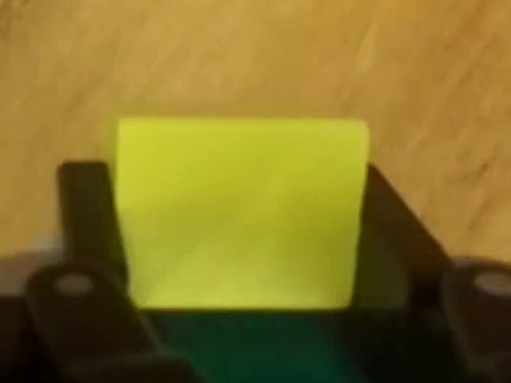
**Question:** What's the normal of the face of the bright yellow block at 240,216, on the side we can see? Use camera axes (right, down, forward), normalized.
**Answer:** [0.17, 0.19, -0.97]

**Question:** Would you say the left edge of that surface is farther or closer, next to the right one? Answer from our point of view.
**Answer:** closer

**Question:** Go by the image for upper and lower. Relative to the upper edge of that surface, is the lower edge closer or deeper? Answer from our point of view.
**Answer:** deeper

